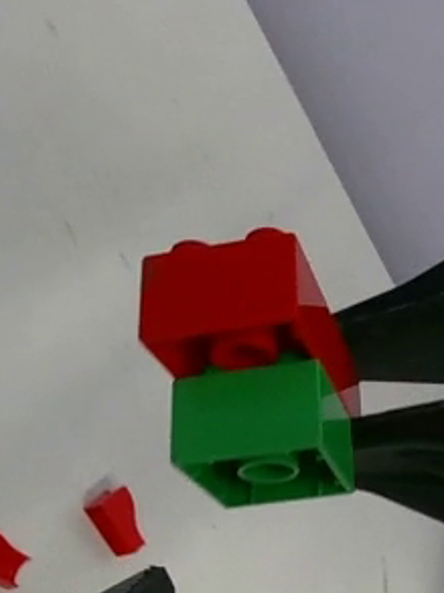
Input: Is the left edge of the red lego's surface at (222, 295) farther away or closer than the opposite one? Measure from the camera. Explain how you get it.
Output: Normal (right, down, forward): (-0.32, -0.47, -0.82)
Result: Farther away.
